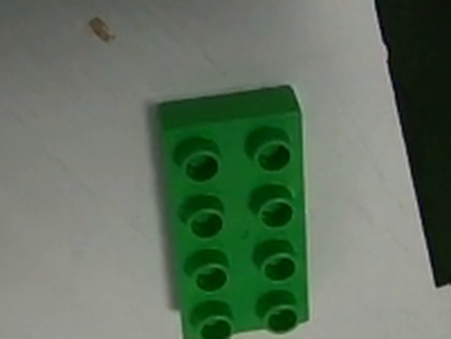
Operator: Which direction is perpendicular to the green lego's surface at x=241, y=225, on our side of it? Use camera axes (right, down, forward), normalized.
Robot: (0.17, 0.65, -0.74)
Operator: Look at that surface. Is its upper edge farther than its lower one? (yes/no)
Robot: no
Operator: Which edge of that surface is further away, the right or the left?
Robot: right
